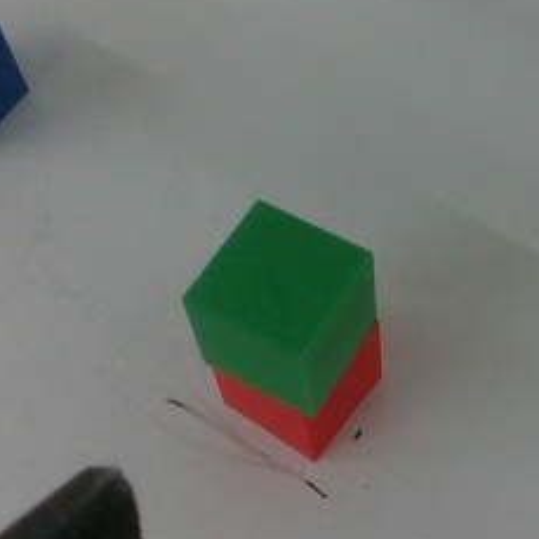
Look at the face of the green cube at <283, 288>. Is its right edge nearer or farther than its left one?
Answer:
nearer
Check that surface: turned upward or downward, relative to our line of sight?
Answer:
upward
